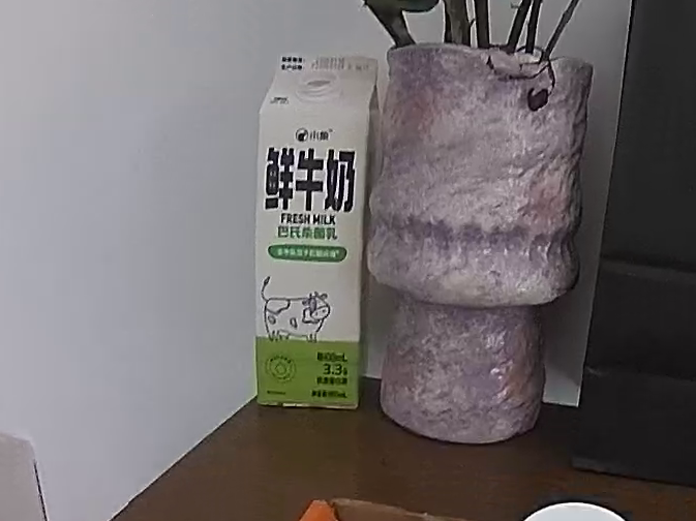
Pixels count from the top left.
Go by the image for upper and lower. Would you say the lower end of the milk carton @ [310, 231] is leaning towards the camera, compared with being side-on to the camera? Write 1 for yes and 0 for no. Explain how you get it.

Ends: lower [312, 407]; upper [317, 56]
Axis, upper to lower (right, down, forward): x=-0.01, y=0.98, z=0.20
Result: 0

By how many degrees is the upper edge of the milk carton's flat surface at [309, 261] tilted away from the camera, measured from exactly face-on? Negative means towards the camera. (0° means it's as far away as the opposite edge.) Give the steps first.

Normal (right, down, forward): x=-0.12, y=0.20, z=-0.97
Result: -12

